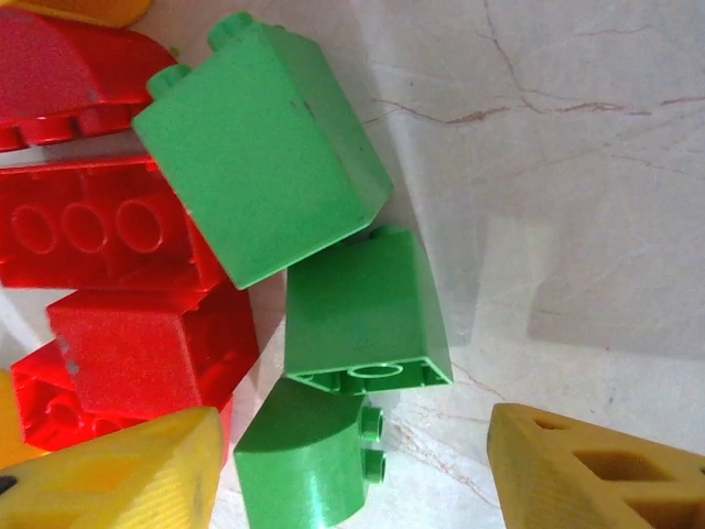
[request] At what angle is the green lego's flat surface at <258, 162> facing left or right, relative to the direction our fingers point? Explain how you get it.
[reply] Normal (right, down, forward): [-0.21, 0.35, -0.91]
Fingers: [-0.01, -0.44, 0.90]
Result: 12° left
